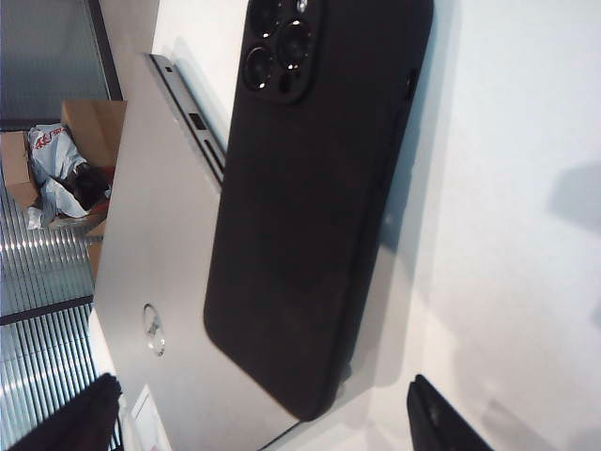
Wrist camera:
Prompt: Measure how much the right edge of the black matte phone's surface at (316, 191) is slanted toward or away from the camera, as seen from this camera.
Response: 40° toward.

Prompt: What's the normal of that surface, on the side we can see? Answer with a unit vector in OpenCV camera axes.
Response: x=-0.67, y=0.09, z=-0.73

